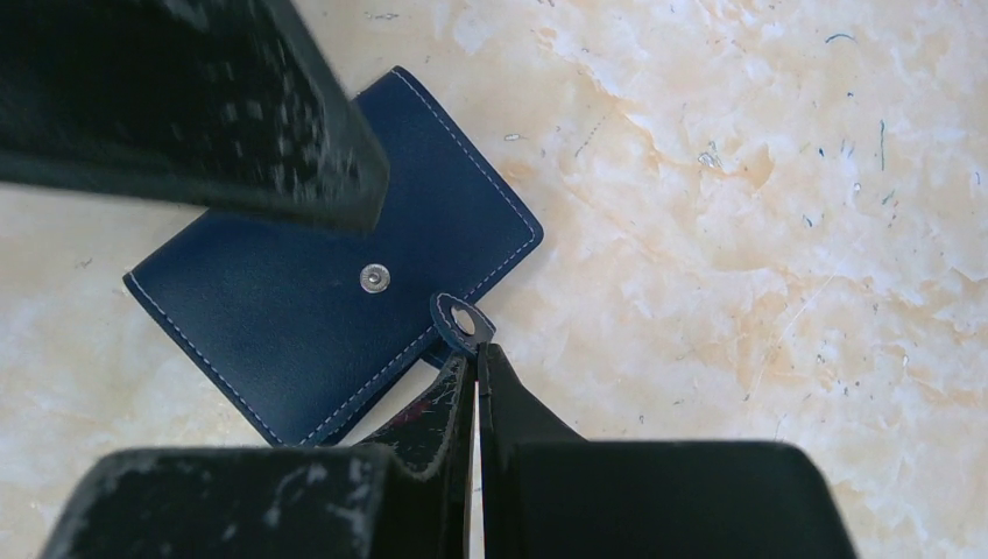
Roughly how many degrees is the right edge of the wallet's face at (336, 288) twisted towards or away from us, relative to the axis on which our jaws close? Away from us by 10 degrees
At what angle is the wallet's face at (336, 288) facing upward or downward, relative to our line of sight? Upward by 6 degrees
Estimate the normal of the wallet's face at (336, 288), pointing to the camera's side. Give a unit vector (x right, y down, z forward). [0.18, -0.12, -0.98]
